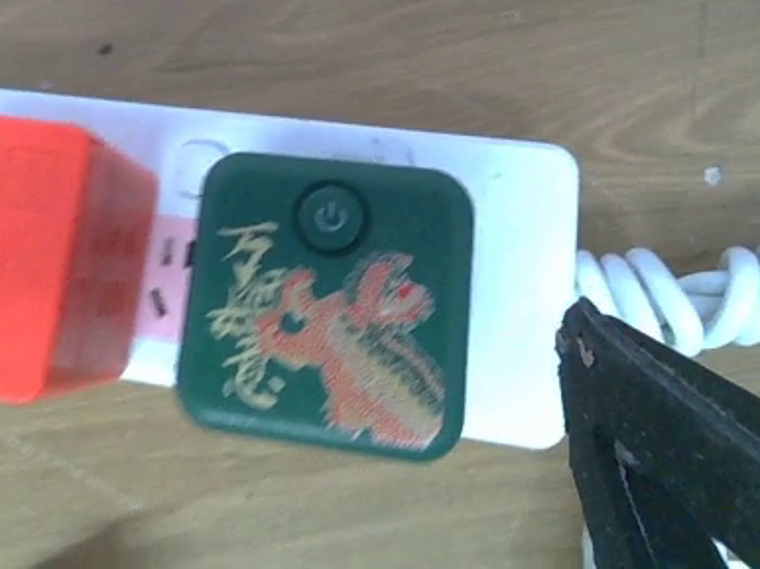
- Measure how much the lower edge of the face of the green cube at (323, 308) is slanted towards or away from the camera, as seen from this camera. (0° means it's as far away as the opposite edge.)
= 1° towards
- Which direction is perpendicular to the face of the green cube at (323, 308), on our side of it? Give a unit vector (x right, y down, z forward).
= x=0.02, y=-0.05, z=-1.00
